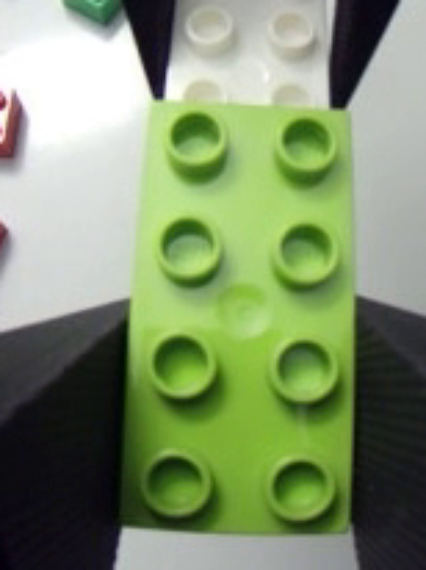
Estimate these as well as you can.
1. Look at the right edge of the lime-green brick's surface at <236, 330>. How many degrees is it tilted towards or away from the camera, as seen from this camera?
2 degrees away from the camera
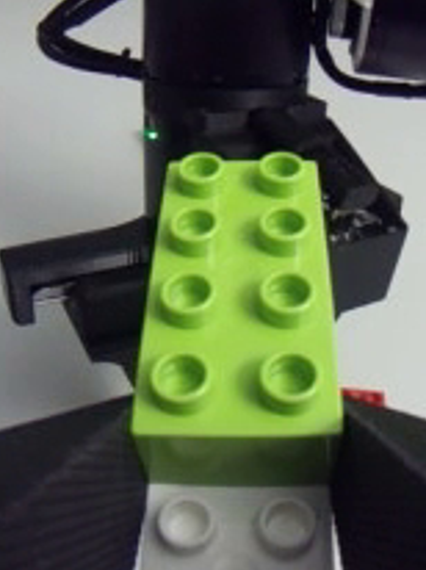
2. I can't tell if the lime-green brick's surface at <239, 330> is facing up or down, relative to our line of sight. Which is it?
up
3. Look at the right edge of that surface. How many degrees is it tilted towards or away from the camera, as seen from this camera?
2 degrees towards the camera
